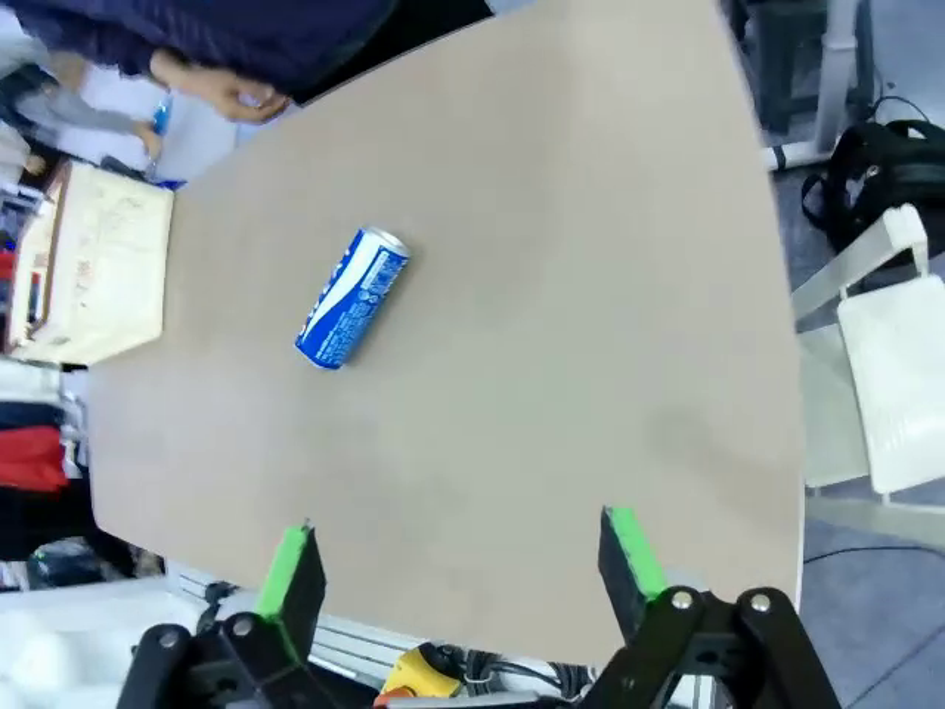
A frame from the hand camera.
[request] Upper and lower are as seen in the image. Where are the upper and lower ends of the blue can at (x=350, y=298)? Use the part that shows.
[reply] (x=388, y=233) and (x=315, y=363)
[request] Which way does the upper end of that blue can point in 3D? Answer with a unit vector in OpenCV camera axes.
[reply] [0.54, -0.80, -0.26]
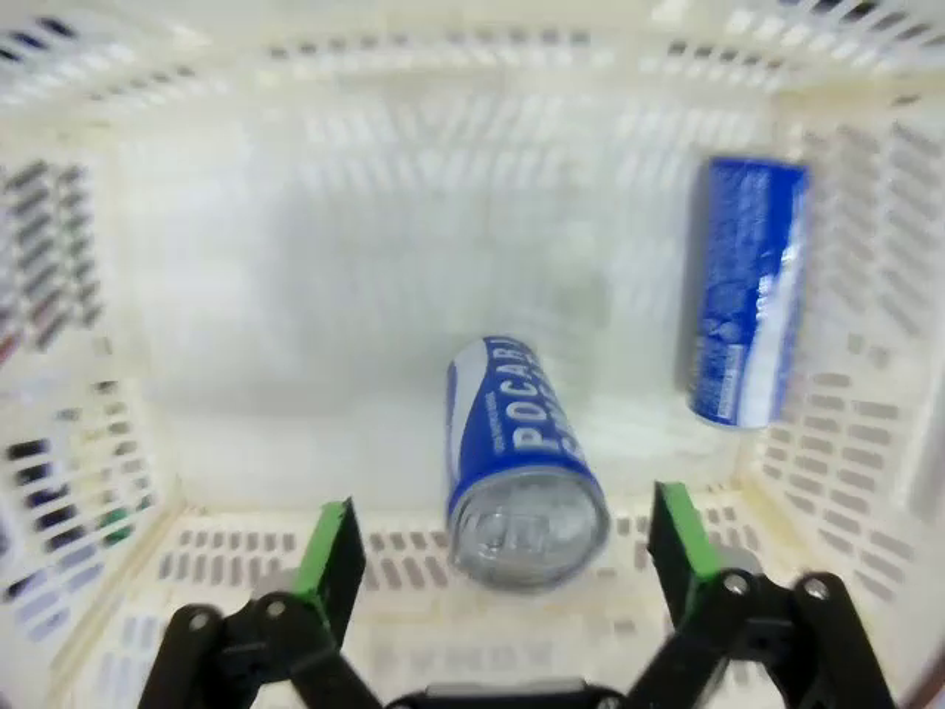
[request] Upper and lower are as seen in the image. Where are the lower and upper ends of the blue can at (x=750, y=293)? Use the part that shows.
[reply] (x=729, y=426) and (x=760, y=159)
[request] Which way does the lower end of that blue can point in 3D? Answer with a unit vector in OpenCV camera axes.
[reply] [0.00, 0.95, 0.32]
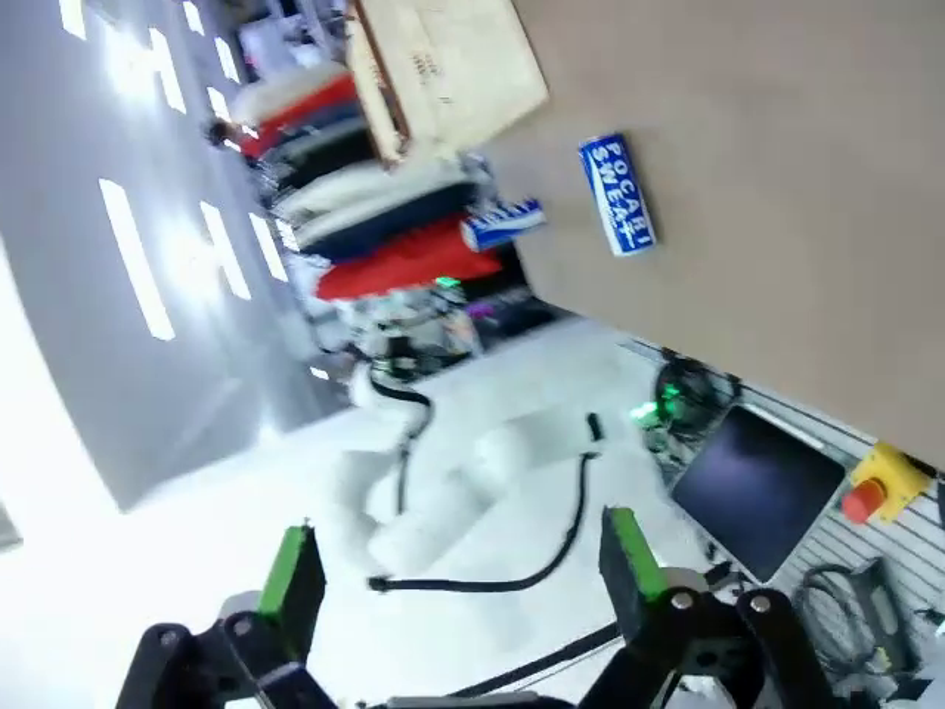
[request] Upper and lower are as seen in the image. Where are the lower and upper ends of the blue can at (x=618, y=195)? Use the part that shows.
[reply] (x=636, y=253) and (x=598, y=137)
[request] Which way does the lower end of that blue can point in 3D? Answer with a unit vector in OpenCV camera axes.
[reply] [0.32, 0.93, 0.18]
